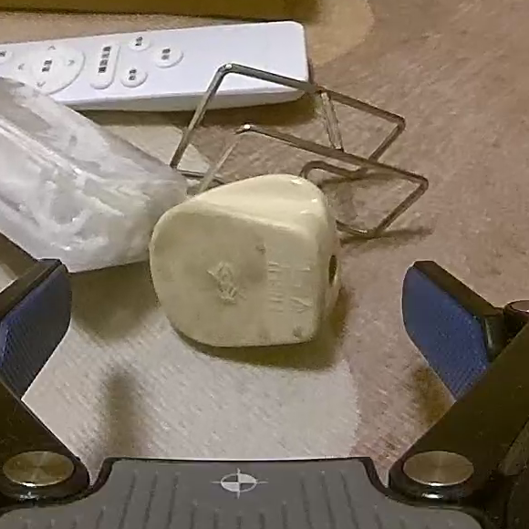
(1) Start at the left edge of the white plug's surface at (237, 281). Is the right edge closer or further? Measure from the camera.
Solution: closer
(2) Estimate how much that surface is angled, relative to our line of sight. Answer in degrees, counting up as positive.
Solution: -28
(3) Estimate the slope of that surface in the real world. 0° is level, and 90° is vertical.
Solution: 61 deg
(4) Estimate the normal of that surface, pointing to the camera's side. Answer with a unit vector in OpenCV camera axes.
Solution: x=-0.32, y=0.42, z=-0.85
